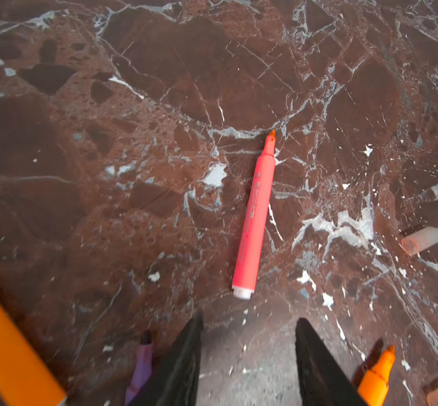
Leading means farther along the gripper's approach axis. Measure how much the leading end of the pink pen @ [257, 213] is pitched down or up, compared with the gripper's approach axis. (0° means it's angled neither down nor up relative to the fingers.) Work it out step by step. Ends: upper [272, 129]; lower [241, 298]
Axis, lower to upper (right, down, forward): [0.23, -0.93, 0.29]
Fingers: [0.10, -0.45, 0.89]
Result: Up by 44 degrees
